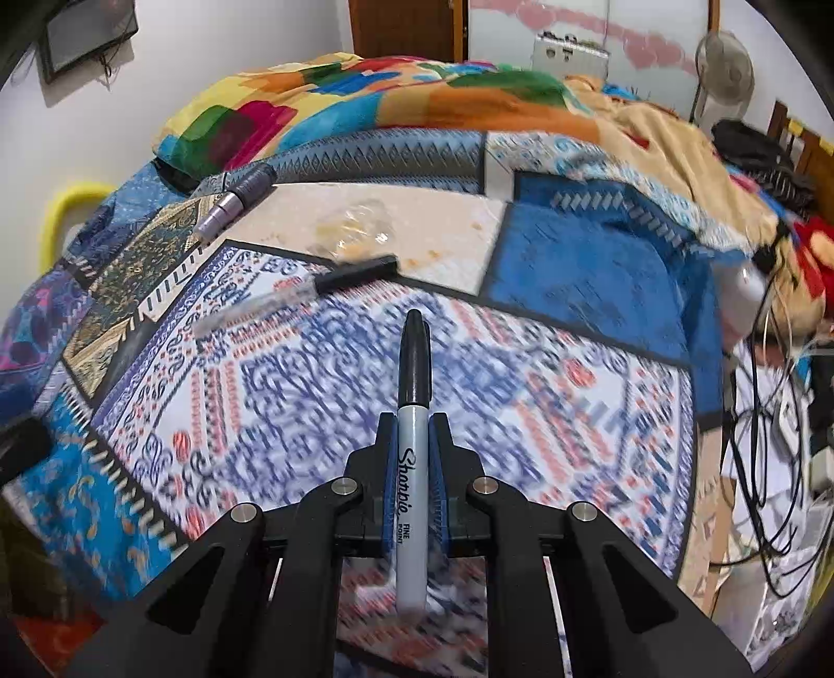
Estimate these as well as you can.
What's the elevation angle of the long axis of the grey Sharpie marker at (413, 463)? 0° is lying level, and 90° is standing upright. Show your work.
Ends: upper (415, 309); lower (409, 614)
Axis, lower to upper (right, down, forward): [0.01, -0.84, 0.53]
Up: [-0.04, -0.55, -0.83]
Result: 1°
